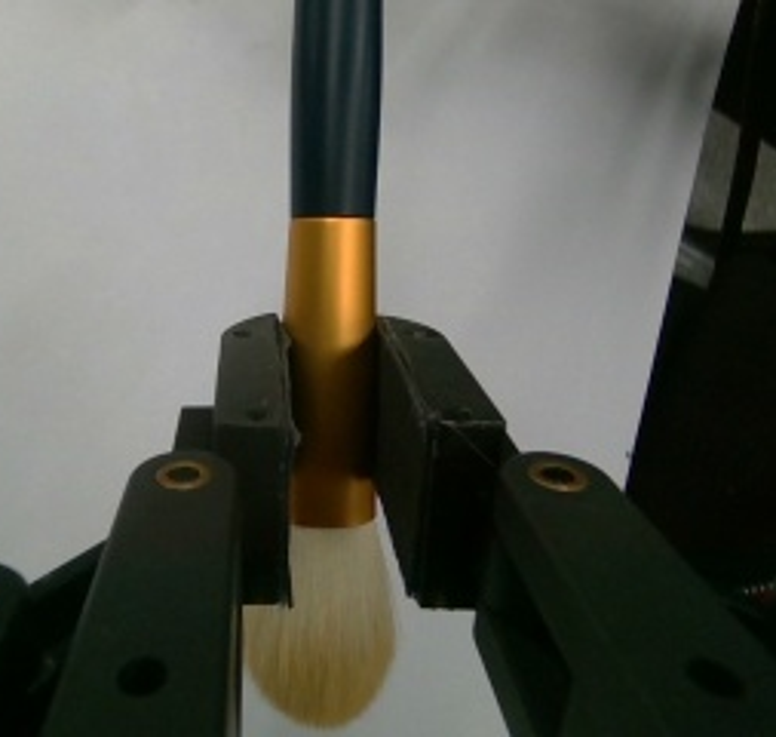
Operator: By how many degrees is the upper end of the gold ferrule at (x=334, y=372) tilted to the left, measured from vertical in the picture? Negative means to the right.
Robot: 1
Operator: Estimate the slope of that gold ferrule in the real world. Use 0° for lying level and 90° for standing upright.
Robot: 31°
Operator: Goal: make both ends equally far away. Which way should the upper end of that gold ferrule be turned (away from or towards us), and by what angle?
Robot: turn it 10° away from us
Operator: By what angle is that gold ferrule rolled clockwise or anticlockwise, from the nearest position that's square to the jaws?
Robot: 2° anticlockwise
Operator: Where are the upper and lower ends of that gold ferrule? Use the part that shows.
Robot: (x=330, y=218) and (x=337, y=526)
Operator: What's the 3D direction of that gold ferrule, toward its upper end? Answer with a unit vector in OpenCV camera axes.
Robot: (-0.01, -0.99, -0.17)
